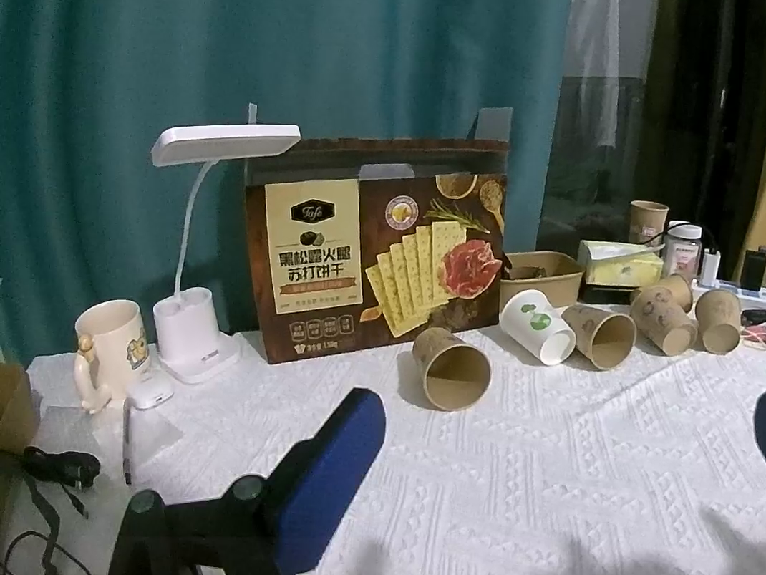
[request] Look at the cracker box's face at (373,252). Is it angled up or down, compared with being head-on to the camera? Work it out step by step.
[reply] Normal (right, down, forward): [0.25, 0.35, -0.91]
Result: Down
